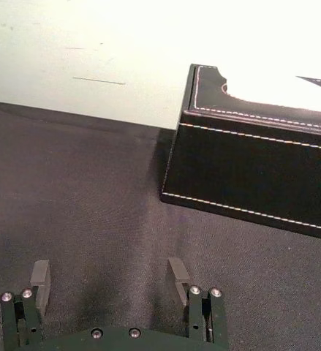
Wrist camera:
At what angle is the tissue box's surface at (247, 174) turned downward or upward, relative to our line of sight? 37 degrees downward
